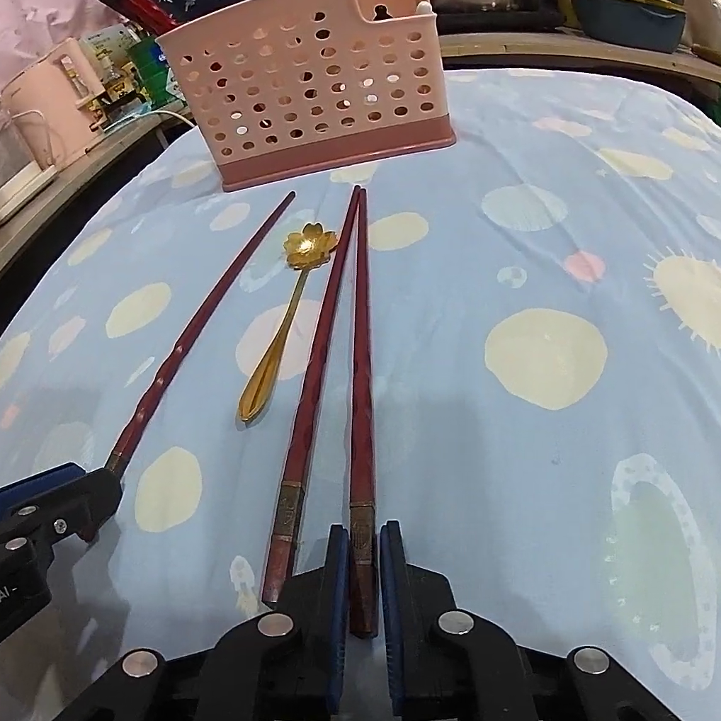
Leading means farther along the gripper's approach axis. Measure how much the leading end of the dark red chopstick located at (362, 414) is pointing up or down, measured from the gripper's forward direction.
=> Up by 42°.
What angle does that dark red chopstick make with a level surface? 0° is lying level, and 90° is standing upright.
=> 1°.
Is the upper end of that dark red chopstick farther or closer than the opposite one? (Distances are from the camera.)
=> Farther.
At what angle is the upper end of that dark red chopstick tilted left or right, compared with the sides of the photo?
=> 0°.
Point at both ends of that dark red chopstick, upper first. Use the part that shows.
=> (361, 190) and (363, 637)
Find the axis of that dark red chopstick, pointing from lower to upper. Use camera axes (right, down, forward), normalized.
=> (0.00, -0.73, 0.68)
